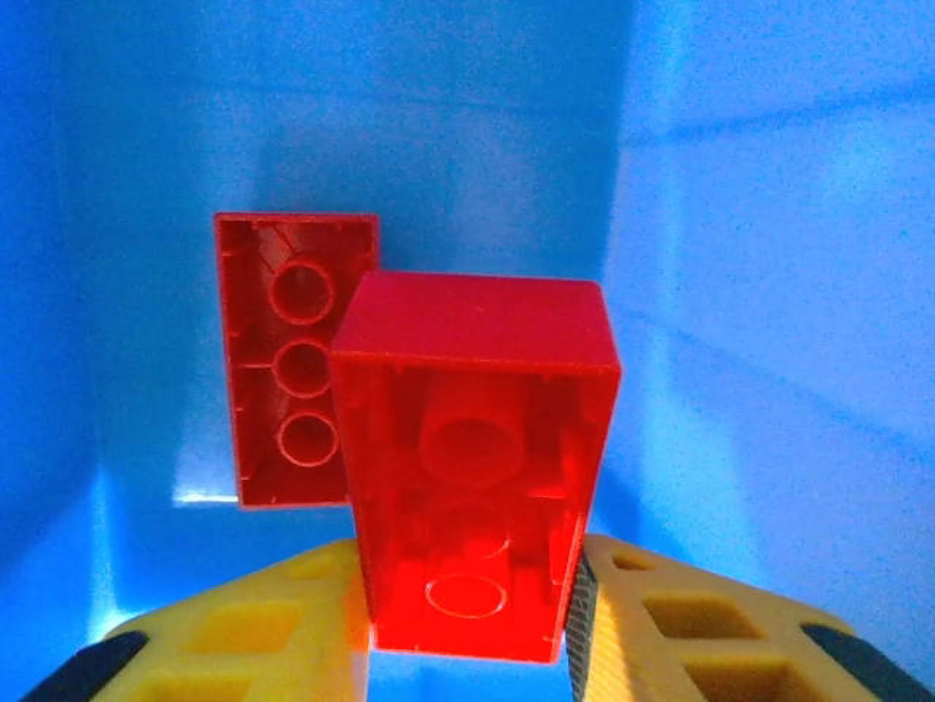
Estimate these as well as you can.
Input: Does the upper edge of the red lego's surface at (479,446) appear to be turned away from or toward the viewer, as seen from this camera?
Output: Toward
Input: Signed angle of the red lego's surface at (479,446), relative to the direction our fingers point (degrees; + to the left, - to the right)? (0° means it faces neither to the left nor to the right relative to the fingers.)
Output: 3
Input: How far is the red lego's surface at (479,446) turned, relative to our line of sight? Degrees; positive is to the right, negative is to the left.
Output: -2
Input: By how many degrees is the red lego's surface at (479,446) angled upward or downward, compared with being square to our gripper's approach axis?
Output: Down by 4 degrees
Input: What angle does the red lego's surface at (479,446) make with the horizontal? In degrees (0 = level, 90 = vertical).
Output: 17 degrees
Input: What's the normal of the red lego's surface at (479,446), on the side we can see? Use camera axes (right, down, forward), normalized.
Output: x=-0.04, y=0.50, z=-0.86
